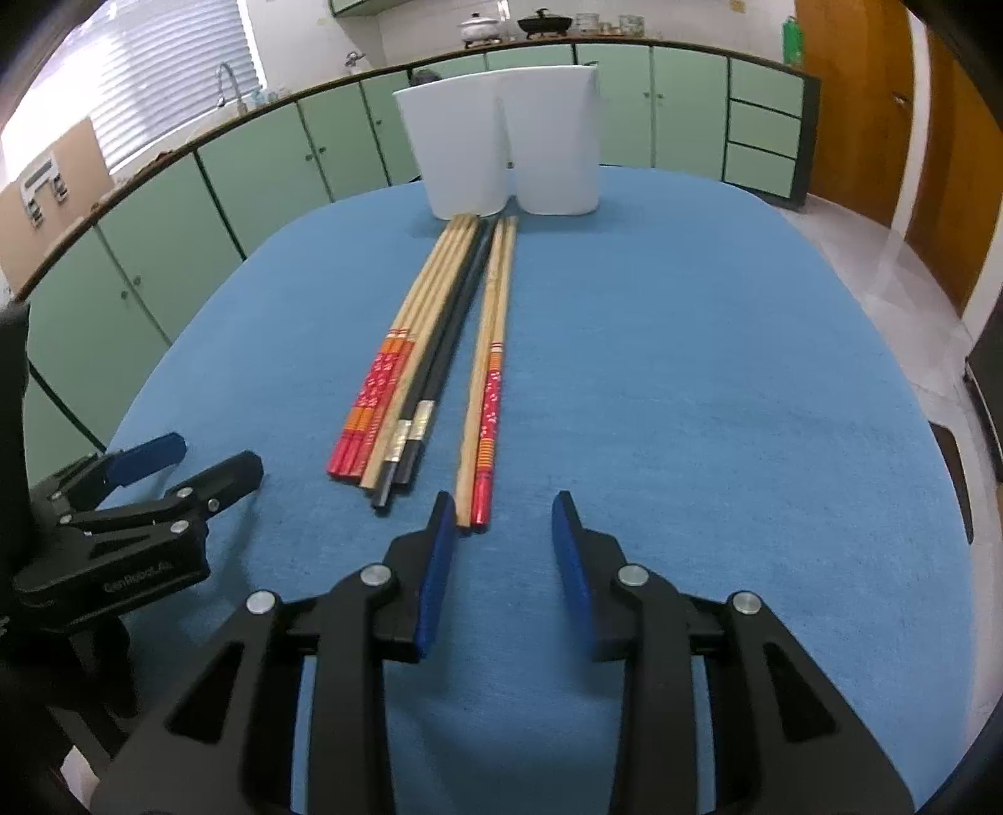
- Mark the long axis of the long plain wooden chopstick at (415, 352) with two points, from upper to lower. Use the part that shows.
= (475, 218) and (365, 489)
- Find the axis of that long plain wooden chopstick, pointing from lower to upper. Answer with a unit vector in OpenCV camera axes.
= [0.14, -0.79, 0.60]
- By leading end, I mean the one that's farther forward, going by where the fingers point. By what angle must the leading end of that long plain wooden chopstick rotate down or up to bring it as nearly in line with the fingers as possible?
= turn it 39° down
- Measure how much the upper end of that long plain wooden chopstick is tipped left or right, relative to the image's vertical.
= 22° right
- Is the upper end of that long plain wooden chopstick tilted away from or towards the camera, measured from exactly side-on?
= away from the camera
